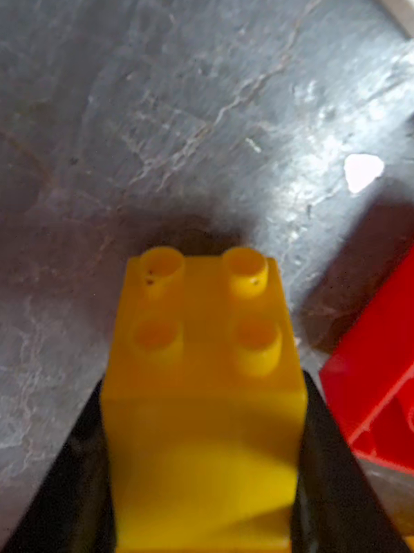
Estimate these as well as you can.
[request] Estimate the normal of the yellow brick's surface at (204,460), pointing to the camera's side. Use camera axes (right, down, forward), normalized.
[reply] (0.03, 0.51, -0.86)
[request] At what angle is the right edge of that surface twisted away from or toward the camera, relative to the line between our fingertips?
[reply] 0°
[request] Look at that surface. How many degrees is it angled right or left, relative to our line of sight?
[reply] right by 2°
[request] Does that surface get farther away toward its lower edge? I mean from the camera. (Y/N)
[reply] Y
